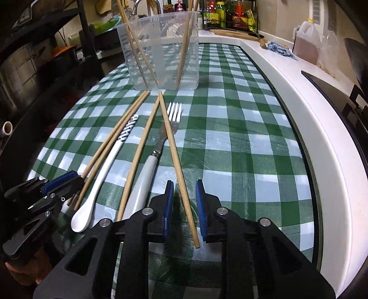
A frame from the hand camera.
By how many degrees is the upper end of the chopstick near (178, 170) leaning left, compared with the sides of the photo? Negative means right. 14
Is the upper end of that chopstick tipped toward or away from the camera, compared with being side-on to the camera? away
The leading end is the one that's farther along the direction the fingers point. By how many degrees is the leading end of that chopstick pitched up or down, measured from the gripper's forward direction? 39° up
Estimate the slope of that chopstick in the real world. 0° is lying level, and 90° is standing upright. 1°
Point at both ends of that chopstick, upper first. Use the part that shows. (160, 91) and (198, 248)
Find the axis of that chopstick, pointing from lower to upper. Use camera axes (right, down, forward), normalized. x=-0.23, y=-0.78, z=0.58
